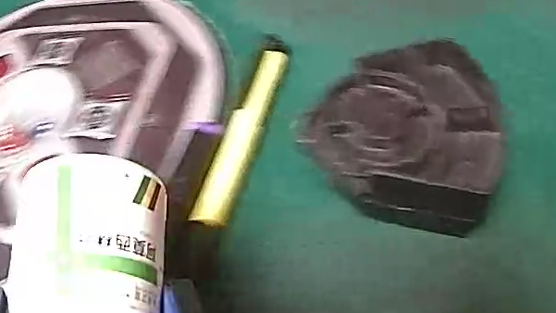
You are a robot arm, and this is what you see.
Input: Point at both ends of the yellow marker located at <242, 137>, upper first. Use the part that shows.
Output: <278, 46> and <204, 228>
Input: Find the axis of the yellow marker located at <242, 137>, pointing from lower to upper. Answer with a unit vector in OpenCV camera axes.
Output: [0.29, -0.78, 0.55]
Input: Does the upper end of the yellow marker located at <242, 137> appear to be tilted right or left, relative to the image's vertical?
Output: Right.
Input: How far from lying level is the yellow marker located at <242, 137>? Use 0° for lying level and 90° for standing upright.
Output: 0°.
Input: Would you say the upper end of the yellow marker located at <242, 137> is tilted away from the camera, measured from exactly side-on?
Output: Yes.
